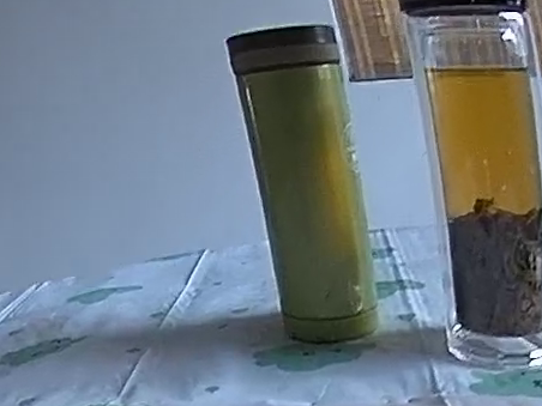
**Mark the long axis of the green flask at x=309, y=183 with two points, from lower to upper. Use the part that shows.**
x=329, y=343 and x=281, y=27

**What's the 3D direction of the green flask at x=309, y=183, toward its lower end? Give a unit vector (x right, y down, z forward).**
(0.13, 0.98, 0.13)

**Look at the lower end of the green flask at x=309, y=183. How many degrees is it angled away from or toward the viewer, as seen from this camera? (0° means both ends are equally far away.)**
Away by 7 deg

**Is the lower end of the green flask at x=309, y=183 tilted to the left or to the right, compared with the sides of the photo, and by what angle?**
Right by 9 deg

